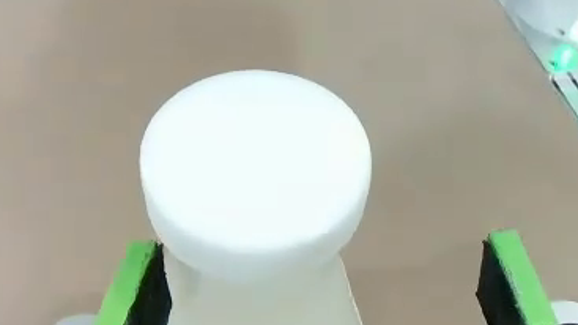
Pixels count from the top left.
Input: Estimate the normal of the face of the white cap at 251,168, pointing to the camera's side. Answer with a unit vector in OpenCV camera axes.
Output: [0.04, -0.64, -0.77]
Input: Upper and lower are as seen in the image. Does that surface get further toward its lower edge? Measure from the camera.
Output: no
